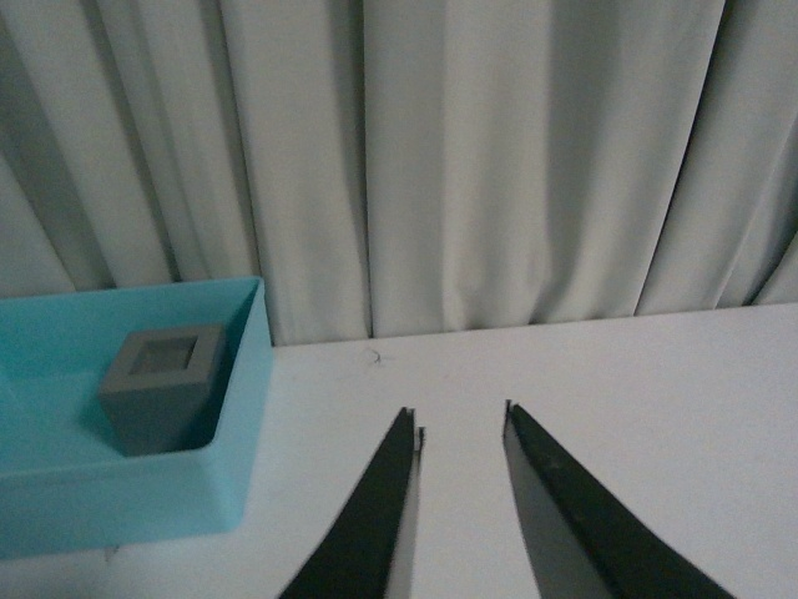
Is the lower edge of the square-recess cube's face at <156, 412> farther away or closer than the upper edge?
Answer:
farther away
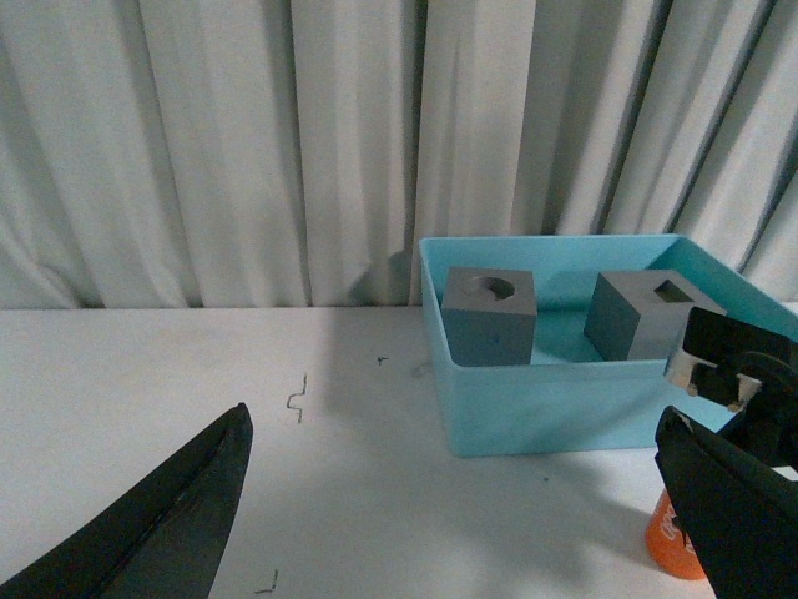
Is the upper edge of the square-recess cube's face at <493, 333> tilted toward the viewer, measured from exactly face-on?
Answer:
yes
